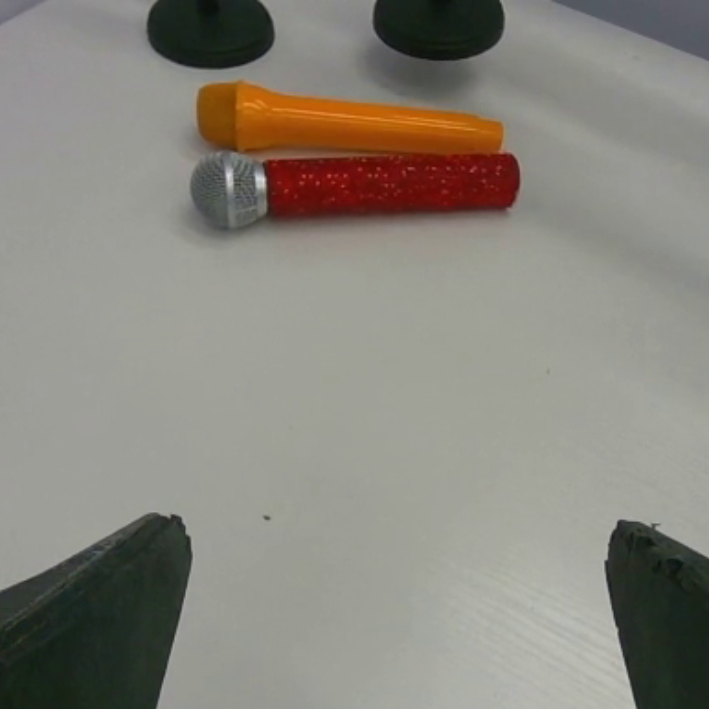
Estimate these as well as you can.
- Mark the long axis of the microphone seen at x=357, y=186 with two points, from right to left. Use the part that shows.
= x=519, y=182 and x=191, y=191
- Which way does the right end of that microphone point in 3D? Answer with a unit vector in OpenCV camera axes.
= [0.98, -0.09, 0.19]
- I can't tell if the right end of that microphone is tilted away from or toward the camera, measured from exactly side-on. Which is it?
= away
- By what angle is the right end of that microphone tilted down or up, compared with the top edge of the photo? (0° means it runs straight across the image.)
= 2 degrees up
